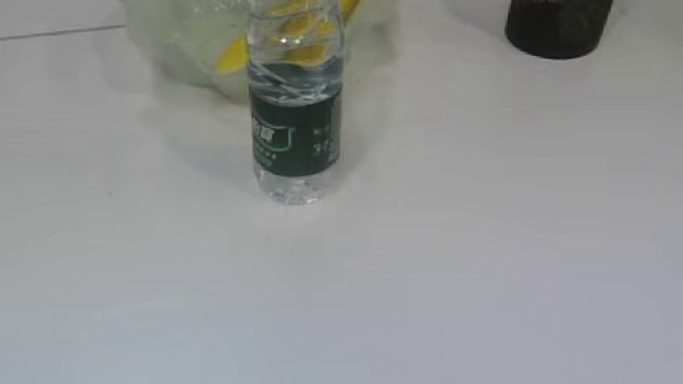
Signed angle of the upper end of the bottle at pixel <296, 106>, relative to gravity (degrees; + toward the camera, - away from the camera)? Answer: -3
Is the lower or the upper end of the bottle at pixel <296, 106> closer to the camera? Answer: Upper.
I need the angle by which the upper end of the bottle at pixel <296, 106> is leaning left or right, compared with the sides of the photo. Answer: 1 deg right.
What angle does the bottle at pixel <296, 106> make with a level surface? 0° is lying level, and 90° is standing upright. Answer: 86 deg.
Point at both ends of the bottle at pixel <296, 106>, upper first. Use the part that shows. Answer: <299, 0> and <293, 203>
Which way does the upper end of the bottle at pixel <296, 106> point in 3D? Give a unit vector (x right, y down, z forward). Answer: [0.06, -0.79, -0.61]
